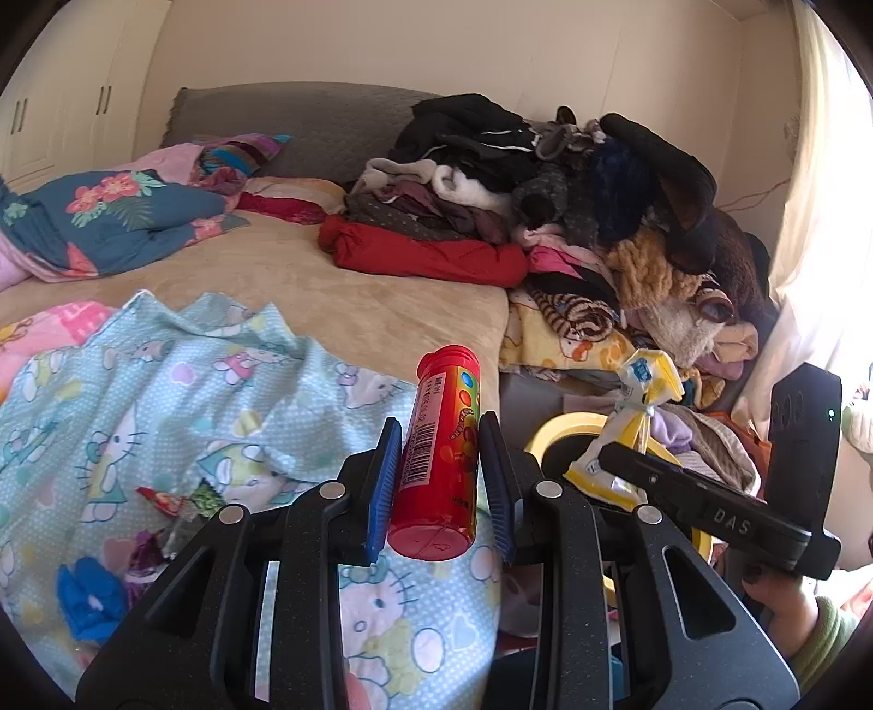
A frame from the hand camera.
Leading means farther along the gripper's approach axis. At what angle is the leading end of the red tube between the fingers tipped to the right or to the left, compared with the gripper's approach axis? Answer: 6° right.
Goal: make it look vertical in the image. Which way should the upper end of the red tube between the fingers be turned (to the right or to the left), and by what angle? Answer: Turn it 5° left.
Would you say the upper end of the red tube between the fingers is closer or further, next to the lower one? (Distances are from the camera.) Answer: Further.
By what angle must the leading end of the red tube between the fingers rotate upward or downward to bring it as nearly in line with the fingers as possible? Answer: Turn it 20° down.
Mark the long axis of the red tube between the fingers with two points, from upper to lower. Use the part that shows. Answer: (451, 345) and (430, 562)
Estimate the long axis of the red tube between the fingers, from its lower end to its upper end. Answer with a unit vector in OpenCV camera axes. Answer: (0.08, -0.60, 0.80)
